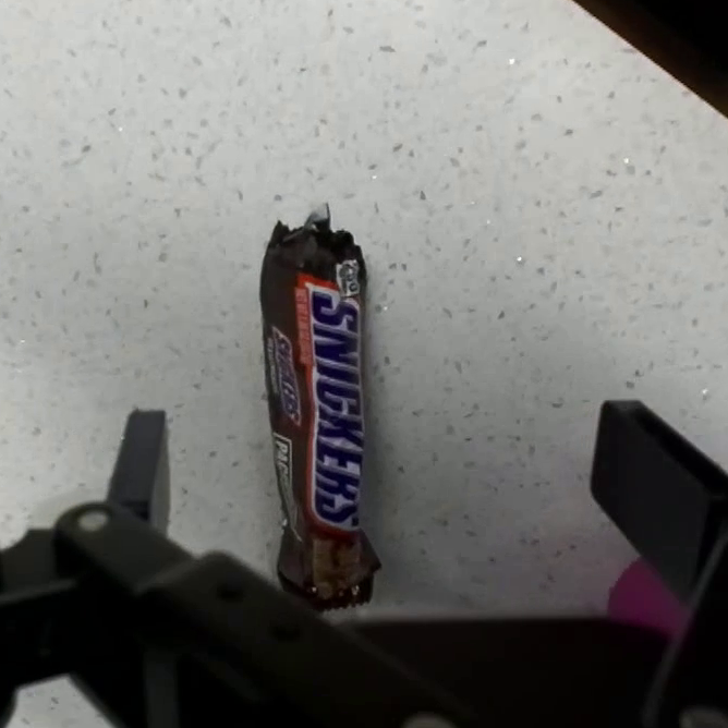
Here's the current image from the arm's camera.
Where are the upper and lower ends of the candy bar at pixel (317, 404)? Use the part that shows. (310, 205) and (324, 610)
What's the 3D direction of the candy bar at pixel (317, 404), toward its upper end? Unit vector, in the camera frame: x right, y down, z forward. x=-0.02, y=-0.96, z=-0.28
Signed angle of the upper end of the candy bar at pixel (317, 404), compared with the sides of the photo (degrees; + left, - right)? 2
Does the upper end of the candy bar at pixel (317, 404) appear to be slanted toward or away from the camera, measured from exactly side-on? Toward.
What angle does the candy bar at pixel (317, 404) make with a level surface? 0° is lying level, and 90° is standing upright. 0°.
